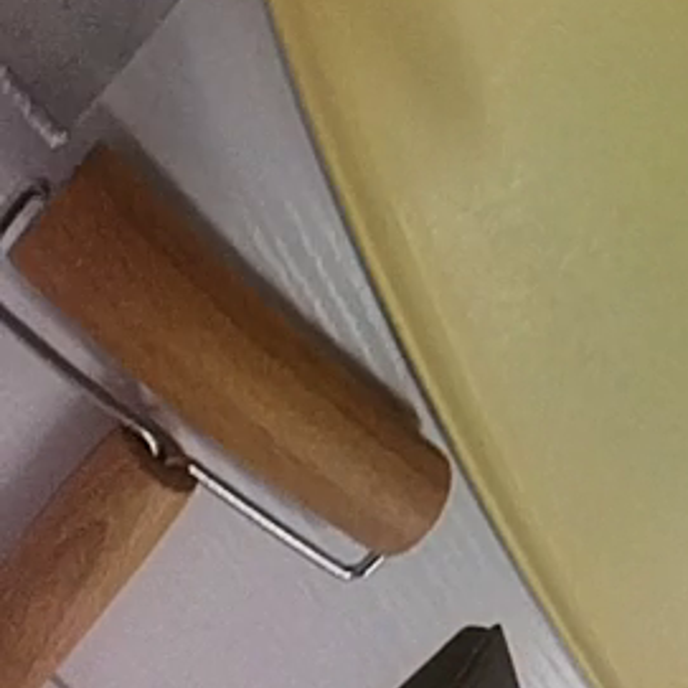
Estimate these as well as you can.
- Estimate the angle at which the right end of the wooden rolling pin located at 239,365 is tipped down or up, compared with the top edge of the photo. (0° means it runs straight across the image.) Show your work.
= Ends: right 439,514; left 54,195
Result: 40° down
